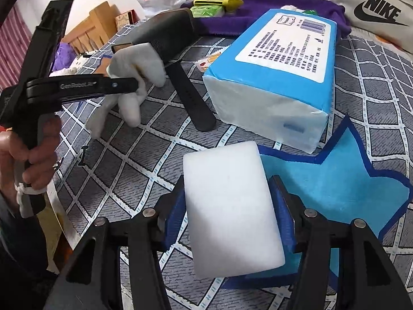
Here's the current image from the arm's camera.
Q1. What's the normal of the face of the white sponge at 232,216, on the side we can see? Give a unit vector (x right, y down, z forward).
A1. x=-0.30, y=-0.43, z=-0.85

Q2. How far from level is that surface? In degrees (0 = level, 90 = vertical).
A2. 3°.

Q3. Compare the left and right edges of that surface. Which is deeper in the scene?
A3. Left.

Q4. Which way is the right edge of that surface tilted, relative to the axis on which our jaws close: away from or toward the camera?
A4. Toward.

